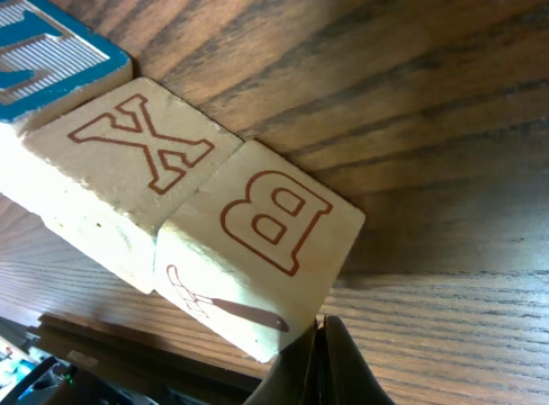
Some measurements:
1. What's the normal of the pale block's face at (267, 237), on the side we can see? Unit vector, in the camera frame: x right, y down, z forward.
[0.21, -0.49, -0.85]
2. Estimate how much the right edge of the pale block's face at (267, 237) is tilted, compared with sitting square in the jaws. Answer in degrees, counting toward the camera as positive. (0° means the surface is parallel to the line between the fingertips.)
-18
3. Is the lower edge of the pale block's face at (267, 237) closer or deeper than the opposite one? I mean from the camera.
Closer.
